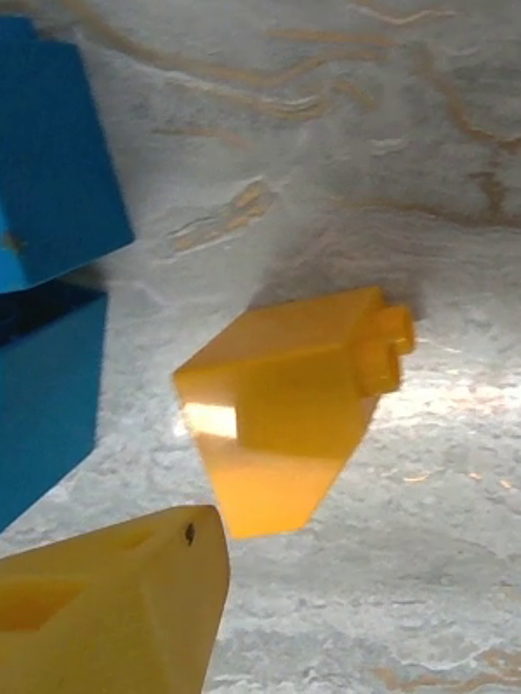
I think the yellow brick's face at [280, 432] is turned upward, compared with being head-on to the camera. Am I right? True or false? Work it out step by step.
Normal (right, down, forward): x=-0.30, y=0.35, z=-0.89
Result: False
